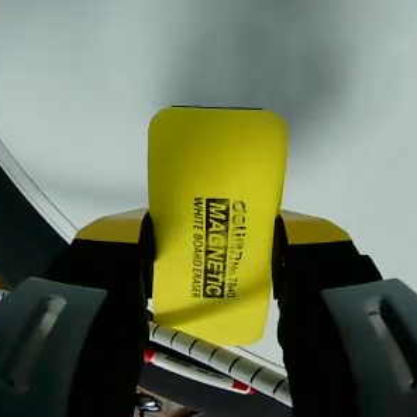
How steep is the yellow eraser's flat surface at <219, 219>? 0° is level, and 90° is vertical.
7°
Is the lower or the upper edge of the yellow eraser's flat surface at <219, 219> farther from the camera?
The lower edge
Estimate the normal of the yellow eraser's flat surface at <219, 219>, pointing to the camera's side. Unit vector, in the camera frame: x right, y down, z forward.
(-0.02, 0.33, -0.94)
